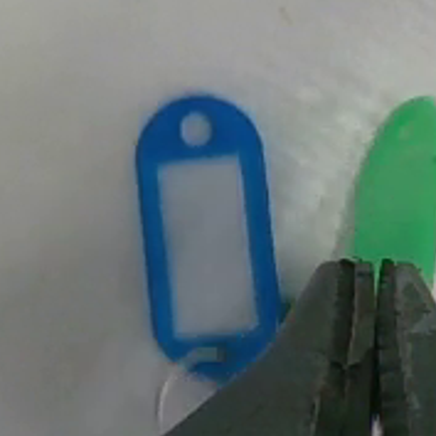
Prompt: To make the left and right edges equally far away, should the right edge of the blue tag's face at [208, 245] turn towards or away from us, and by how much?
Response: Turn it towards us by 1 deg

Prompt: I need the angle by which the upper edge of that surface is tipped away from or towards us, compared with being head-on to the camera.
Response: 0 deg

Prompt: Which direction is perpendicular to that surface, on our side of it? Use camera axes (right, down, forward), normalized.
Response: (0.03, -0.03, -1.00)

